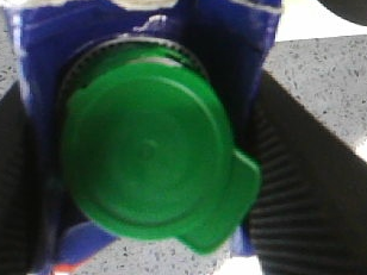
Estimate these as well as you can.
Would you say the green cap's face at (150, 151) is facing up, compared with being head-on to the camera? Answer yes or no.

no

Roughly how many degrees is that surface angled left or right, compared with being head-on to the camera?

right by 5°

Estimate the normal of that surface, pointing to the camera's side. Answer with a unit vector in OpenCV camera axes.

x=0.13, y=0.35, z=-0.93

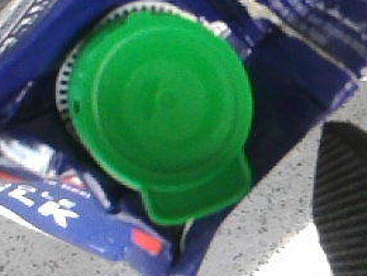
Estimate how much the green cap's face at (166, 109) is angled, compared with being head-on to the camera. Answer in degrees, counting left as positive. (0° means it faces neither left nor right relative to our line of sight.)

-14

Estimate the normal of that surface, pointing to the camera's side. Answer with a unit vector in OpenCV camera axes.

x=0.27, y=0.04, z=-0.96

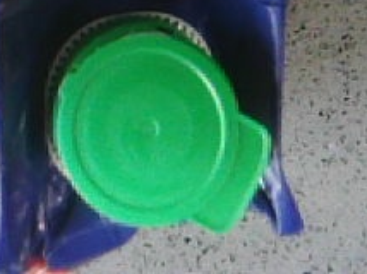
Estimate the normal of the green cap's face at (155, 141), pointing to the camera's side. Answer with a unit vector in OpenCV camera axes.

x=-0.08, y=0.06, z=-1.00

